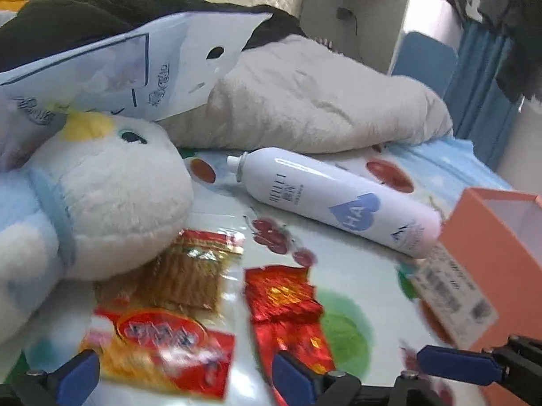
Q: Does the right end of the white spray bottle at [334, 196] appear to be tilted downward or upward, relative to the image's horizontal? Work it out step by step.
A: Ends: right [436, 241]; left [226, 160]
Result: downward
